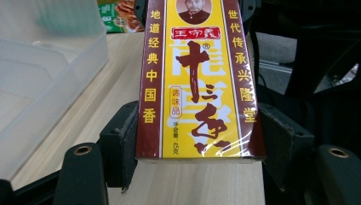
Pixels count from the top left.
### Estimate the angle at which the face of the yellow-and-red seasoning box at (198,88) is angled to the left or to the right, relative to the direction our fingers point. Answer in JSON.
{"direction": "none", "degrees": 0}

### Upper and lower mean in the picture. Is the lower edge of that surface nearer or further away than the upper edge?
nearer

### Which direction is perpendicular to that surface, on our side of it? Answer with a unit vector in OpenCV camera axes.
x=0.01, y=-0.39, z=-0.92

